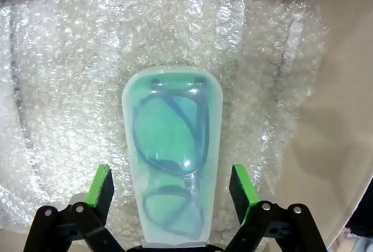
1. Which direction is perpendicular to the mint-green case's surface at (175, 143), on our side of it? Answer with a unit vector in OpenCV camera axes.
[0.03, 0.36, -0.93]
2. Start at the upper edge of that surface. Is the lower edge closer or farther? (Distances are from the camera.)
farther
